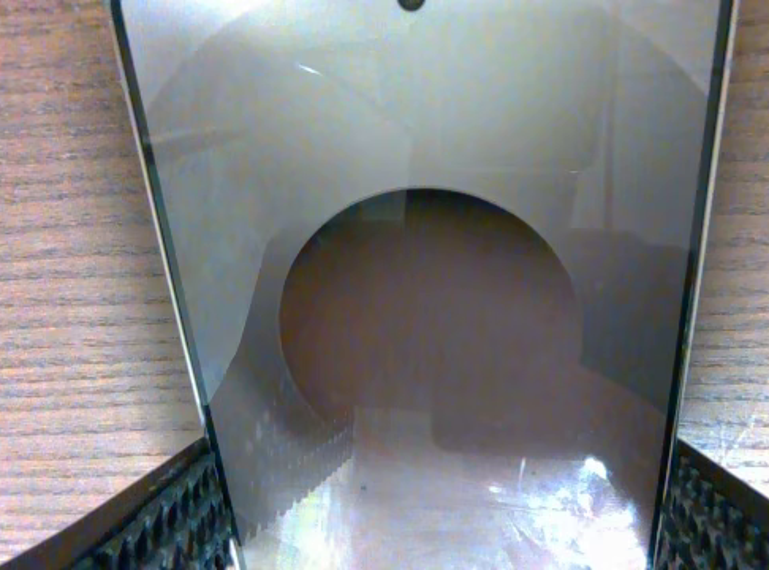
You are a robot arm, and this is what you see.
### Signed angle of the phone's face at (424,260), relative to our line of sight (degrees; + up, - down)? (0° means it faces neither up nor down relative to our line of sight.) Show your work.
Normal (right, down, forward): [-0.14, 0.32, -0.94]
Result: -16

